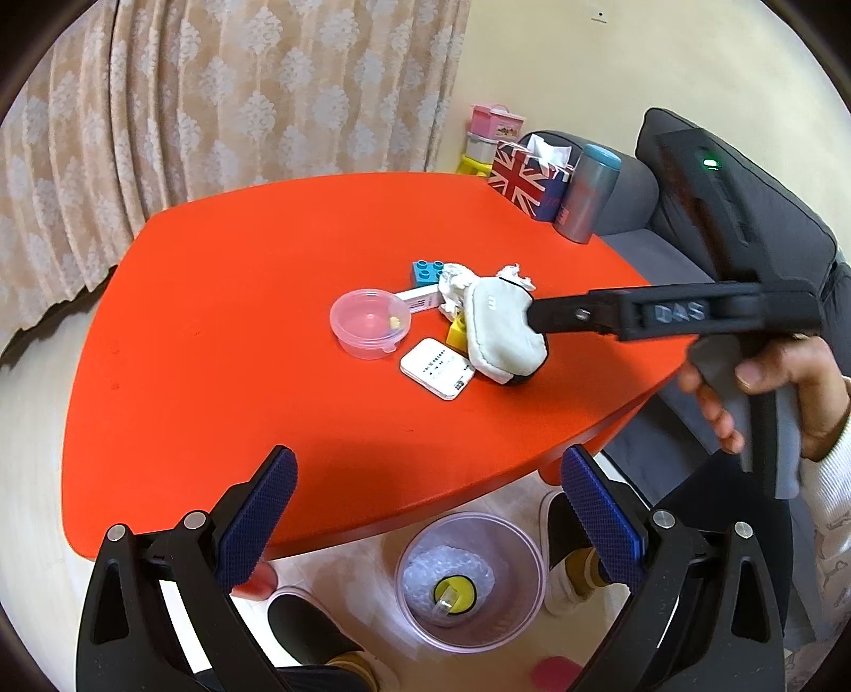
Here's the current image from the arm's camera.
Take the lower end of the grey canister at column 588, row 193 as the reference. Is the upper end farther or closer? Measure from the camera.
Closer.
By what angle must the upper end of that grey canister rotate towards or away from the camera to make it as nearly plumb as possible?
0°.
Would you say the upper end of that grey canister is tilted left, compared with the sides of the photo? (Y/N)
N
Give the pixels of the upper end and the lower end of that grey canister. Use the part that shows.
column 606, row 148 and column 568, row 238
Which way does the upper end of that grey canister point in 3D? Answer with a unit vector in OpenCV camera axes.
x=0.16, y=-0.68, z=-0.72
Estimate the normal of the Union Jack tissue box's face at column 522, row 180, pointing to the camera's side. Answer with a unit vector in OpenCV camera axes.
x=-0.93, y=0.17, z=-0.34
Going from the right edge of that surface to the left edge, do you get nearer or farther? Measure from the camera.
Farther.
